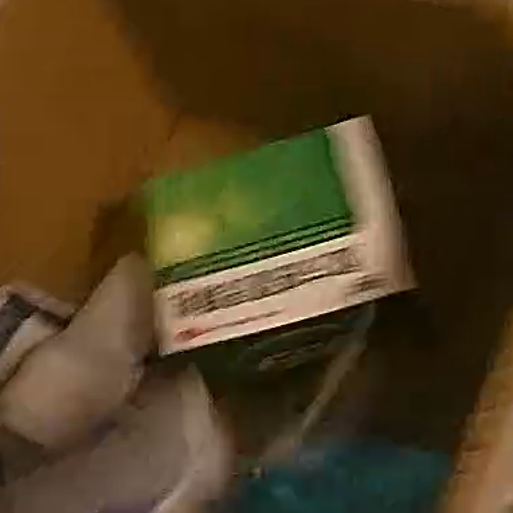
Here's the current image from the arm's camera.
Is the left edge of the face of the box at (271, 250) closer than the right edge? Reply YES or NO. NO
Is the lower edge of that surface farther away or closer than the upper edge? Closer
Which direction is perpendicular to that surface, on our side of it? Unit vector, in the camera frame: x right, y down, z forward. (-0.27, -0.36, -0.89)
